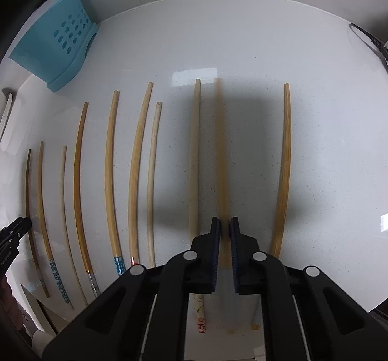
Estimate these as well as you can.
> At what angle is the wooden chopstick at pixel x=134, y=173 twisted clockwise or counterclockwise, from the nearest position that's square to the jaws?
2° clockwise
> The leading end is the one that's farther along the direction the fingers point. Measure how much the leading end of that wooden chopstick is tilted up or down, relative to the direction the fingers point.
70° up
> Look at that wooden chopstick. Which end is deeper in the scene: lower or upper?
upper
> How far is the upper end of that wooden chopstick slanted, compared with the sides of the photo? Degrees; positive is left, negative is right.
-5
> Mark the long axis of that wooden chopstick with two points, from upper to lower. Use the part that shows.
x=151, y=82 and x=135, y=265
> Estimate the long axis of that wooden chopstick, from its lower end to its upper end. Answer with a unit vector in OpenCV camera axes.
(0.05, -0.99, 0.09)
